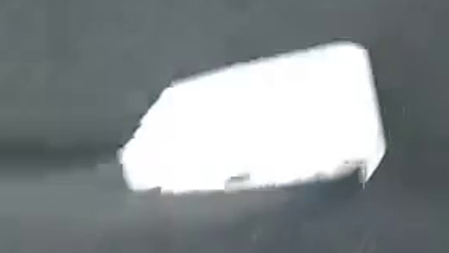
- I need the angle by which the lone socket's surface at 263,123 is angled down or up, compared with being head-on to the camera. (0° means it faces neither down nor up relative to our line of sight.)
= 5 degrees down
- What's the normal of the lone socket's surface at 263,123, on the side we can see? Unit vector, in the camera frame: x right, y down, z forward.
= (-0.01, 0.09, -1.00)
